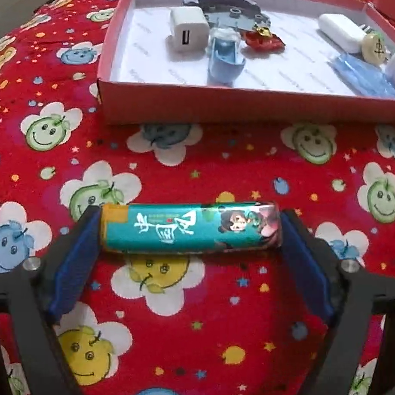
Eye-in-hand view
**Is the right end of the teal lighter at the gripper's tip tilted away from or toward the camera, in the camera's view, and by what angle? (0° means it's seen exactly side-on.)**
2° away from the camera.

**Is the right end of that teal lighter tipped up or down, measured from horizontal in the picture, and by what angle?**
2° up.

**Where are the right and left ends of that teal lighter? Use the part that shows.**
column 280, row 223 and column 100, row 228

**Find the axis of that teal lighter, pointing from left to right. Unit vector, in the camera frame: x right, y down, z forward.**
x=1.00, y=-0.03, z=0.05

